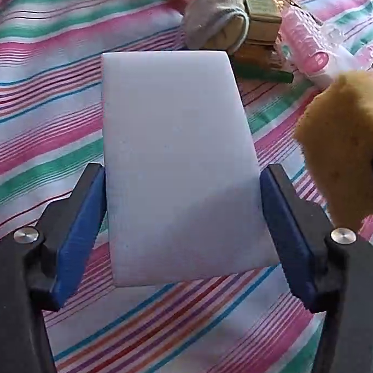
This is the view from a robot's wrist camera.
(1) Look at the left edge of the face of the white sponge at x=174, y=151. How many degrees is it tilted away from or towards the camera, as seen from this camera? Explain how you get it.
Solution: Normal (right, down, forward): (0.14, -0.31, -0.94)
Result: towards by 7°
